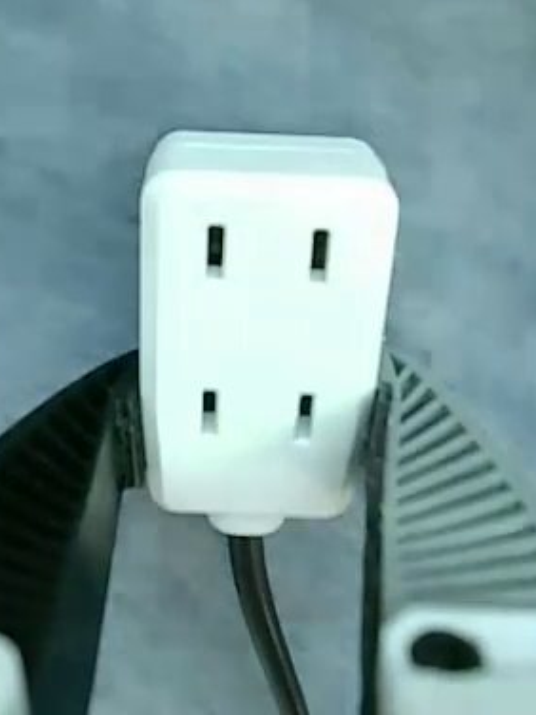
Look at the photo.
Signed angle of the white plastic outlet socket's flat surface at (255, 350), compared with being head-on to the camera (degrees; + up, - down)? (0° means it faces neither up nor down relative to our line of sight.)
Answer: -31
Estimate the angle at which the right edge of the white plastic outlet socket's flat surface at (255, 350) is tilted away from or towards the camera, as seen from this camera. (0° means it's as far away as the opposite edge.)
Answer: away from the camera by 3 degrees
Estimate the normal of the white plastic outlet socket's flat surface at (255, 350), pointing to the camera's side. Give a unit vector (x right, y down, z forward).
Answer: x=0.06, y=0.51, z=-0.86
